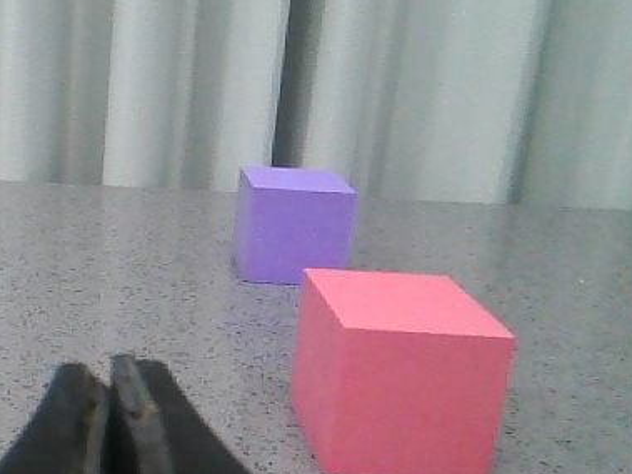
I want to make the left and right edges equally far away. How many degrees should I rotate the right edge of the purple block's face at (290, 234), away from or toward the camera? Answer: Turn it 11° toward the camera
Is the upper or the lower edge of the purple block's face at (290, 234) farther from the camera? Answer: Lower
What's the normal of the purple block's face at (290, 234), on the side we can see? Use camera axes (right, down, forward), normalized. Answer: (0.21, 0.32, -0.93)
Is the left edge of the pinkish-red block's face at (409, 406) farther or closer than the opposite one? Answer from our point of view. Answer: Closer
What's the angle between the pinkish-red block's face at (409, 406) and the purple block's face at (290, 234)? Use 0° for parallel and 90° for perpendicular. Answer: 1°
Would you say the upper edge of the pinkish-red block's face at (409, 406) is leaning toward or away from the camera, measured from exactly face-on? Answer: Toward
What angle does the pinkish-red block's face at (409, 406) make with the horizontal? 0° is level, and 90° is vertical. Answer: 89°
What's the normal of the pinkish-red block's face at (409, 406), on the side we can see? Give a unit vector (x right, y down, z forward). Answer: (0.22, 0.31, -0.92)
